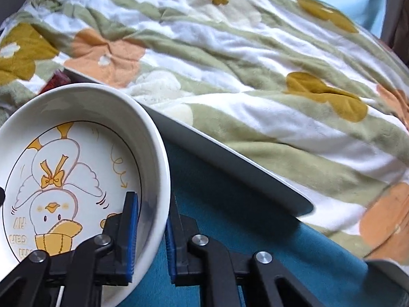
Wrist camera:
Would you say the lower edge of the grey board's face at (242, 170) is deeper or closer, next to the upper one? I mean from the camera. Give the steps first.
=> Normal (right, down, forward): [-0.48, 0.63, -0.61]
Result: deeper
